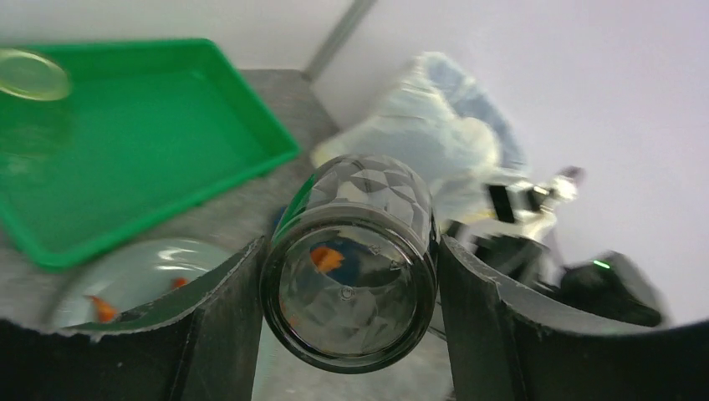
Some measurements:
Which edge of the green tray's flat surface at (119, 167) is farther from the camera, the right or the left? Right
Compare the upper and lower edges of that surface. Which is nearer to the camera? Lower
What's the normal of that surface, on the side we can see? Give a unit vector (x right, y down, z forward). x=0.61, y=-0.49, z=-0.62
